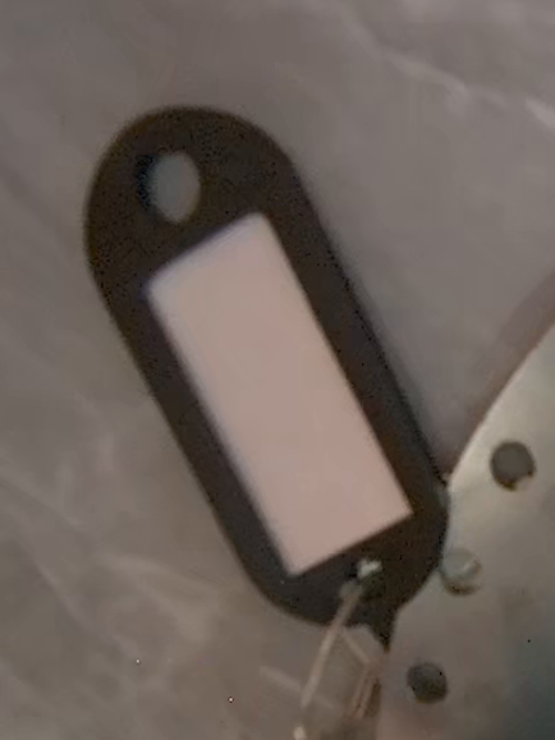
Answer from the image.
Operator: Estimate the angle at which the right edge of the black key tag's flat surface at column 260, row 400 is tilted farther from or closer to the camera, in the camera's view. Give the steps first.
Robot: Normal (right, down, forward): x=-0.35, y=0.08, z=-0.93
Result: Closer by 22°
